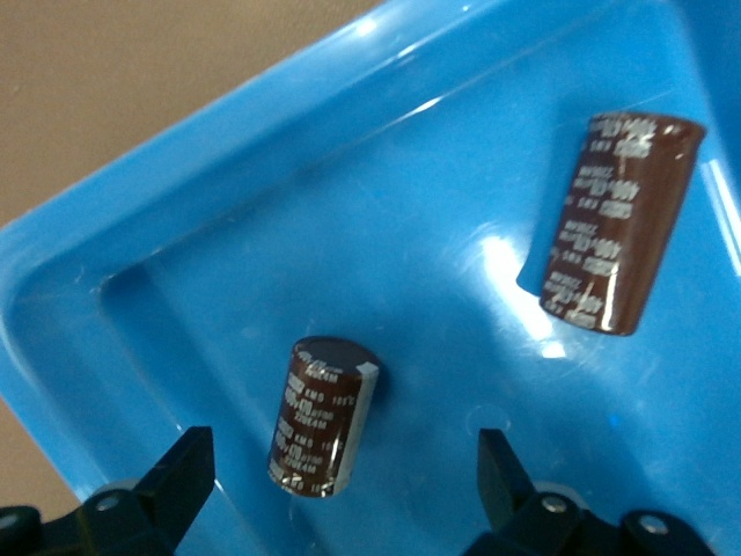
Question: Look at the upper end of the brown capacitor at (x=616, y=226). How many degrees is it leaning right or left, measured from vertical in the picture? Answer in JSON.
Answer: {"direction": "right", "degrees": 18}

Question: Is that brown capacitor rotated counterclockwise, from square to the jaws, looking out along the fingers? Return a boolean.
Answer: false

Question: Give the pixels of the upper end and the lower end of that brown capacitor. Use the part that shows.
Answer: (x=653, y=114) and (x=583, y=327)

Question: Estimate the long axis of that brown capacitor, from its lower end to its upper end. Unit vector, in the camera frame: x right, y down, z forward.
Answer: x=0.19, y=-0.95, z=-0.25

